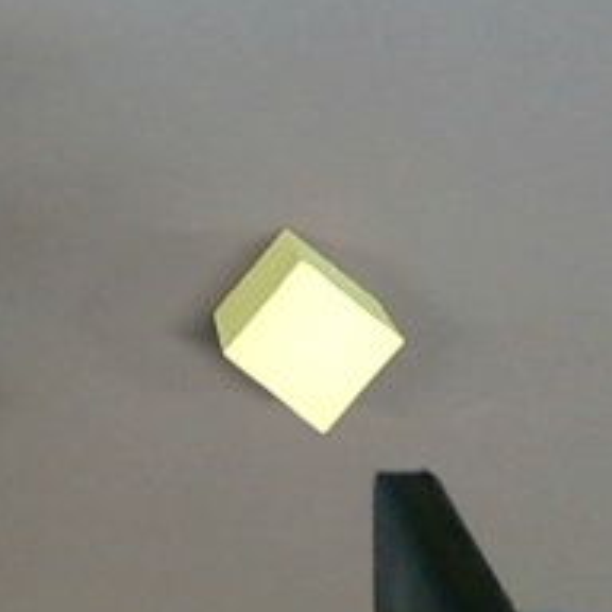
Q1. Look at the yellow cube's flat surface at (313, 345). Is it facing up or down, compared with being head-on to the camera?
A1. down

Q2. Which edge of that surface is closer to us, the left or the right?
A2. left

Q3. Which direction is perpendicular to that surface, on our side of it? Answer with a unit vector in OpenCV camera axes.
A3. [0.13, 0.31, -0.94]

